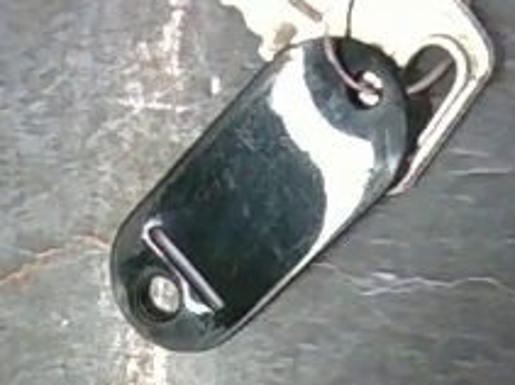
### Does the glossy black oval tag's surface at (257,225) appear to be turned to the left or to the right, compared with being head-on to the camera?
left

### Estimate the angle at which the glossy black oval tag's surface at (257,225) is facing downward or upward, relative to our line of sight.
down by 6°

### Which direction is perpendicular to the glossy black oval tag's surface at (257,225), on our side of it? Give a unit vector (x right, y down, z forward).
[-0.31, 0.07, -0.95]

